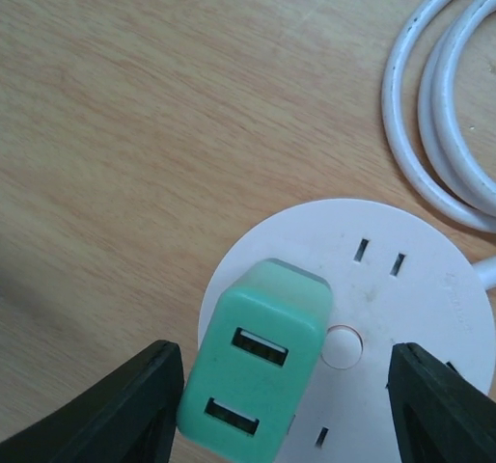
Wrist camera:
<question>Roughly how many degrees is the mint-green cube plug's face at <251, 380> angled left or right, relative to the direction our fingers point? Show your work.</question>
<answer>Normal (right, down, forward): [-0.22, 0.08, -0.97]
Fingers: [0.10, -0.44, 0.89]
Result: 7 degrees left</answer>
